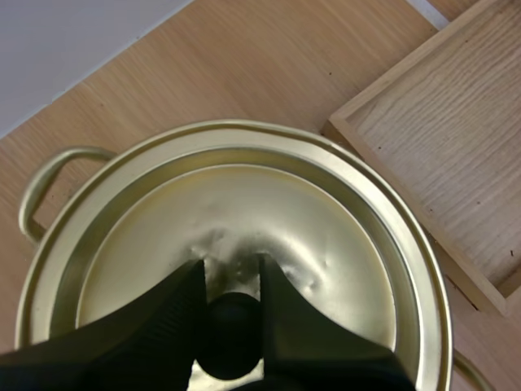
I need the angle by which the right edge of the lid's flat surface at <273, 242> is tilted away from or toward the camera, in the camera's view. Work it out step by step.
Normal (right, down, forward): x=-0.01, y=-0.10, z=-1.00
Result: Away from the camera by 2 degrees
